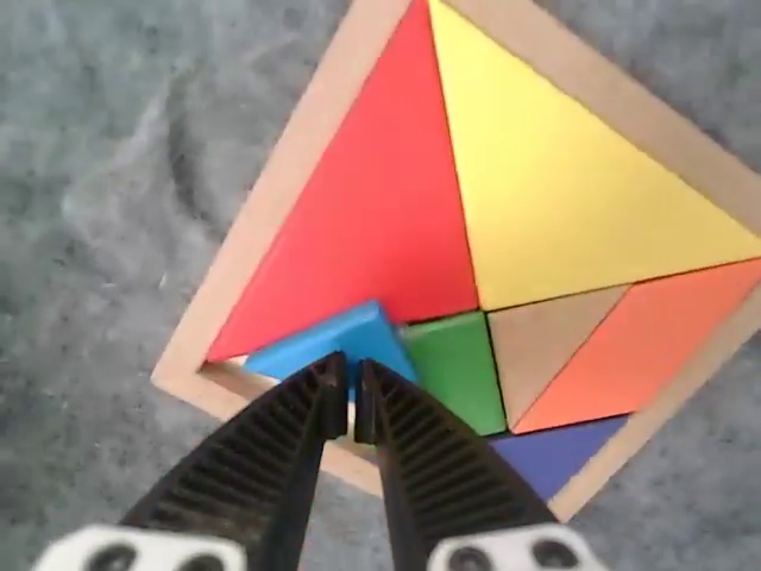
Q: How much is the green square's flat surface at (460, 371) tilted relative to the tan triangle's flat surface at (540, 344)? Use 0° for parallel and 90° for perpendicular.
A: 3°
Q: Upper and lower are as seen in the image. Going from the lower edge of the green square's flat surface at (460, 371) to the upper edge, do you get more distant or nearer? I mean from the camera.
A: Nearer
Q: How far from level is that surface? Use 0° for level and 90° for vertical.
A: 2°
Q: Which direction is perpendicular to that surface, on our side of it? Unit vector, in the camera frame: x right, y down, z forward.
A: (-0.05, 0.36, -0.93)
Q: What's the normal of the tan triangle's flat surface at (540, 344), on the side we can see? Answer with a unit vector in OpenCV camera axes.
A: (0.00, 0.35, -0.94)
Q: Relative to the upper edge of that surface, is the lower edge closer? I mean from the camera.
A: No
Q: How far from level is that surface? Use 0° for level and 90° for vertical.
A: 1°
